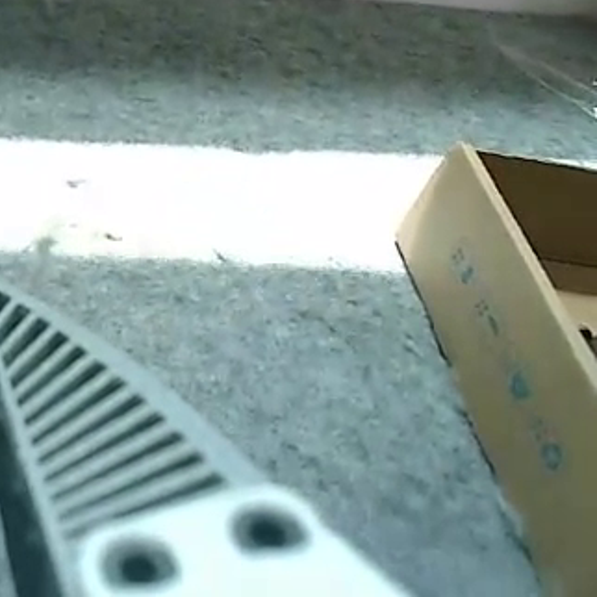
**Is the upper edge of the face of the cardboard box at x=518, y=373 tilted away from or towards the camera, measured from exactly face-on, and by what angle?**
Away by 7 degrees.

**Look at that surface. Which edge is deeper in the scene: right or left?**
Left.

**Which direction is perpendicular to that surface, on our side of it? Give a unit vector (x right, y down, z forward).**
x=-0.91, y=-0.11, z=-0.40

